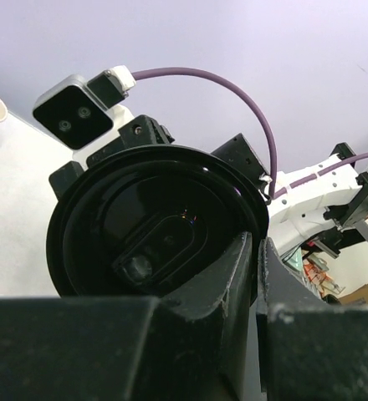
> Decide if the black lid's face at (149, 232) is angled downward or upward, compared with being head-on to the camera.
downward
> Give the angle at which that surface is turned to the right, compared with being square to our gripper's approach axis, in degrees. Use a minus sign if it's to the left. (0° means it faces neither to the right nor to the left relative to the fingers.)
15
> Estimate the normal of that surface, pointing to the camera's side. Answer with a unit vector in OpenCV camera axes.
[-0.06, 0.16, -0.98]
